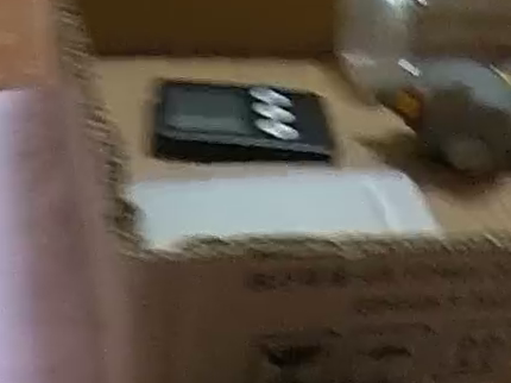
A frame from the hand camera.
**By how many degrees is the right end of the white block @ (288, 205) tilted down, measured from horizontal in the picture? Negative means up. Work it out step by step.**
Ends: right (443, 206); left (132, 212)
Result: -1

